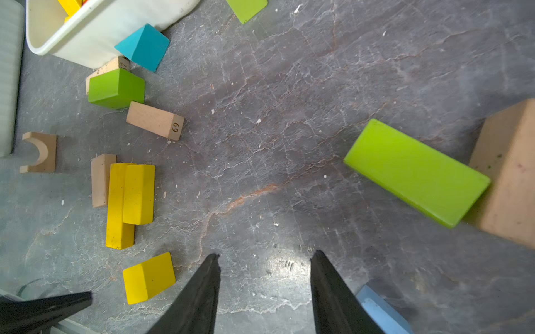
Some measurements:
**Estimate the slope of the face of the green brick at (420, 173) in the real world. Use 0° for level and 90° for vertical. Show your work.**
Normal (right, down, forward): [-0.37, -0.07, -0.93]
Up: [-0.37, -0.05, -0.93]
Result: 1 degree

